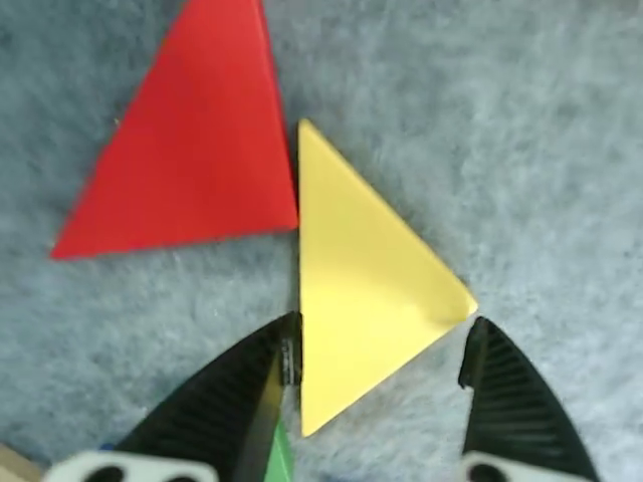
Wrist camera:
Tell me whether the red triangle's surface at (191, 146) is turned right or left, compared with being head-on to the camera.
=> left
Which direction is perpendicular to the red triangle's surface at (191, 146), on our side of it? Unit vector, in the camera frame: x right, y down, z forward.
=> [-0.08, 0.31, -0.95]
